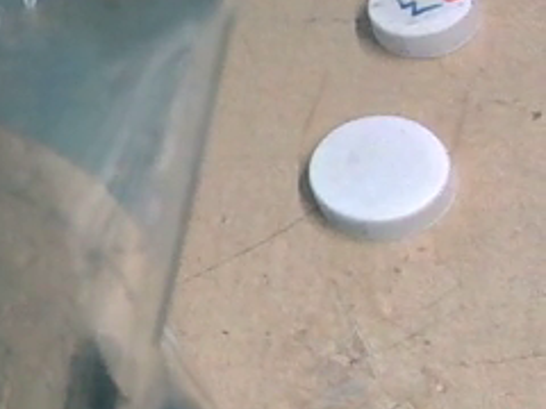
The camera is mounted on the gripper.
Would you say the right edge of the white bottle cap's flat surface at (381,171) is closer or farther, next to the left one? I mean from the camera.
Closer.
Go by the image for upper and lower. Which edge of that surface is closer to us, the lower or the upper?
The lower edge.
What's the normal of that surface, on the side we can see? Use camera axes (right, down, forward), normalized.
(-0.27, -0.43, -0.86)
